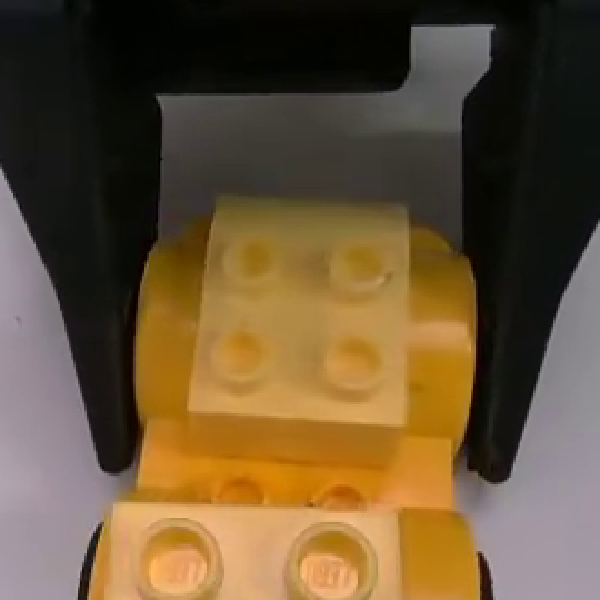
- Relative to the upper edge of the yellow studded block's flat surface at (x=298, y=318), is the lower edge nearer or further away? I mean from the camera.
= nearer
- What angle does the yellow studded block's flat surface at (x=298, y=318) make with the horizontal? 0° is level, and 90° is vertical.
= 2 deg
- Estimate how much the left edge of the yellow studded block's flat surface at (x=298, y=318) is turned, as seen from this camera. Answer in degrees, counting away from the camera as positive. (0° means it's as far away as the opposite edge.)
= -3
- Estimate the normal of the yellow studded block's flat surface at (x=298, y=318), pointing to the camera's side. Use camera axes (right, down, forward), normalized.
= (0.04, -0.48, -0.88)
